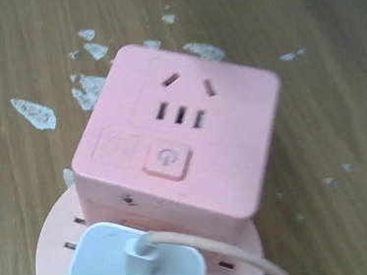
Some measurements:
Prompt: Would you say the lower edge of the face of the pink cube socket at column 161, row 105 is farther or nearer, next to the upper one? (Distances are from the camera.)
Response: nearer

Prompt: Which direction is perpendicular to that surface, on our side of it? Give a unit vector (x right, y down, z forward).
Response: (0.11, -0.57, -0.82)

